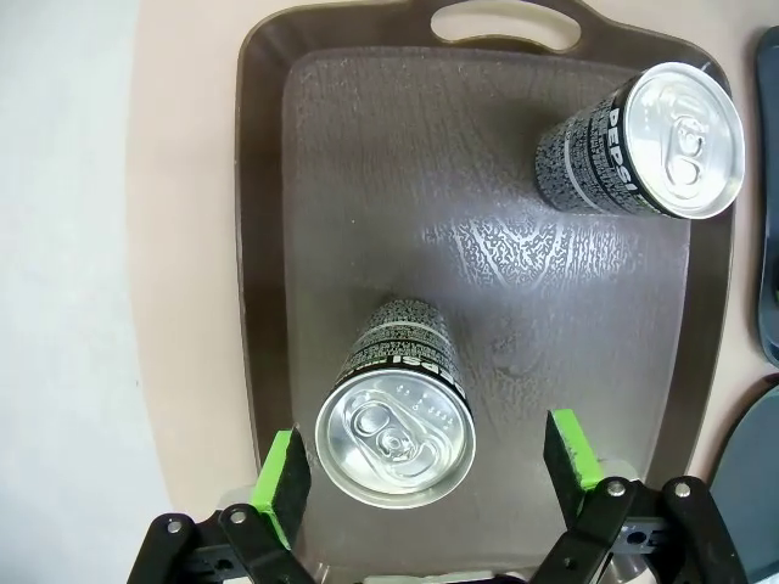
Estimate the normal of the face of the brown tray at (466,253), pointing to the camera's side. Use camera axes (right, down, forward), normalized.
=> [-0.05, 0.20, -0.98]
